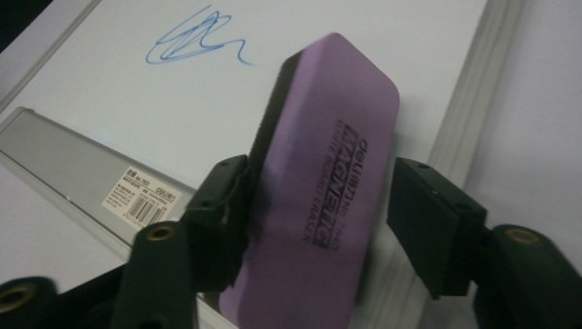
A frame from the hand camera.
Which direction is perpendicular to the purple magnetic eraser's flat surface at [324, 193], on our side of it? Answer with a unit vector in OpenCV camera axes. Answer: [0.56, -0.05, -0.82]
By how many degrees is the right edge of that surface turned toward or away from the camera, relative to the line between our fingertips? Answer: Away by 34 deg
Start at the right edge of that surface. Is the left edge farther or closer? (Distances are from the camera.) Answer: Closer
